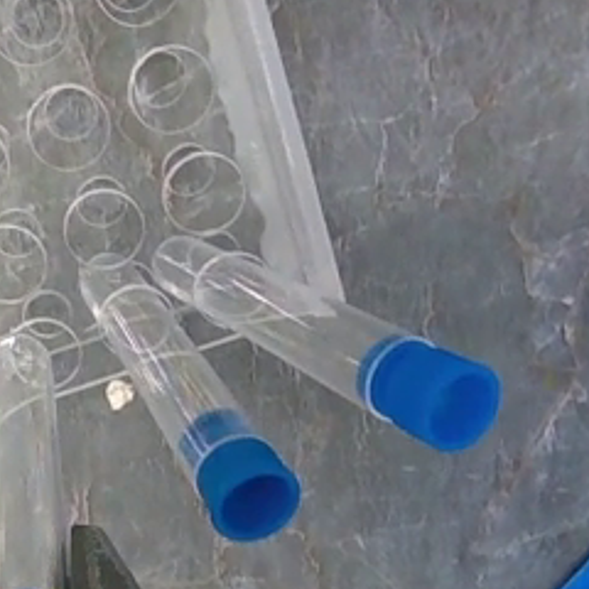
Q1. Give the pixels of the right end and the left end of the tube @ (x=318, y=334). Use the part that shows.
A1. (x=488, y=429) and (x=160, y=245)

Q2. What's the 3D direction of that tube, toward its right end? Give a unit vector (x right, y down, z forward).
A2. (0.45, 0.24, -0.86)

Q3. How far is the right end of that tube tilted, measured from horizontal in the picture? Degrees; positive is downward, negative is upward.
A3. 29

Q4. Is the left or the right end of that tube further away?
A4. the left end

